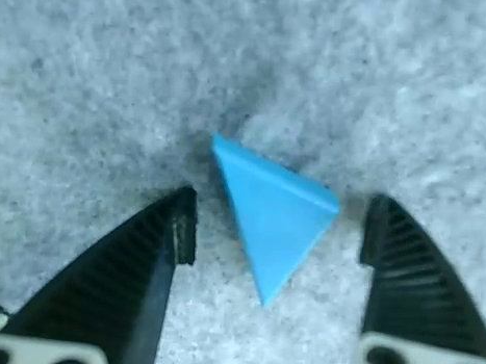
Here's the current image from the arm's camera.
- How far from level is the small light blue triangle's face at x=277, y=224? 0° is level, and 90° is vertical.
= 2°
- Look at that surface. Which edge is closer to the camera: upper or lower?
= upper
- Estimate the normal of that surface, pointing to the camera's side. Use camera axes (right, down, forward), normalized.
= [0.05, 0.49, -0.87]
